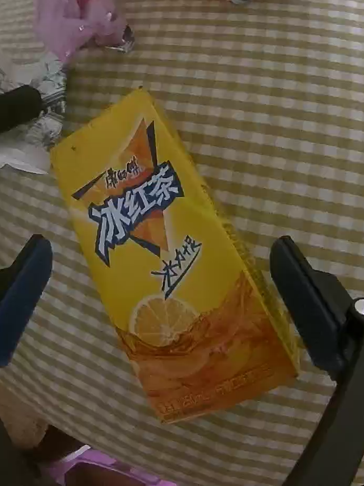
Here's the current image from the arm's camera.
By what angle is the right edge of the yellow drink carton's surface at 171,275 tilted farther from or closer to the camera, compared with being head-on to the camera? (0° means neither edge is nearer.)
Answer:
Closer by 19 degrees
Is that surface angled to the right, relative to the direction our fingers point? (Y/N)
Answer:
N
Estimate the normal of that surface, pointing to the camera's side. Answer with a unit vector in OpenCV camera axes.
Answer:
x=-0.30, y=-0.07, z=-0.95
